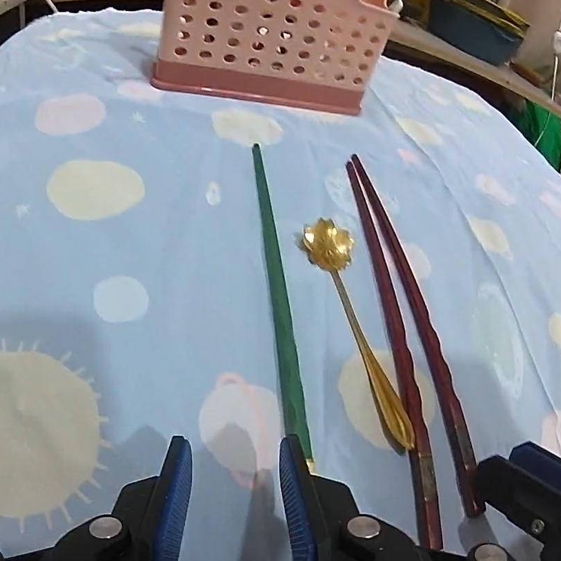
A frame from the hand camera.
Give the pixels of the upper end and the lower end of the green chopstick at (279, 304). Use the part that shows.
(254, 144) and (300, 464)

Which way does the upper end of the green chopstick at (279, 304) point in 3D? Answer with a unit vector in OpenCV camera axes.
(-0.11, -0.76, 0.64)

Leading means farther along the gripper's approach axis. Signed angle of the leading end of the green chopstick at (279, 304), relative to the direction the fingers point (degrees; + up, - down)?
41

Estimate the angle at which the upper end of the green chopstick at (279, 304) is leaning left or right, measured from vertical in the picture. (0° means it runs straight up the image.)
8 degrees left

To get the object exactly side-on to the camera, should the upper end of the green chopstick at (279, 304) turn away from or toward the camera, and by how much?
turn it 44 degrees toward the camera

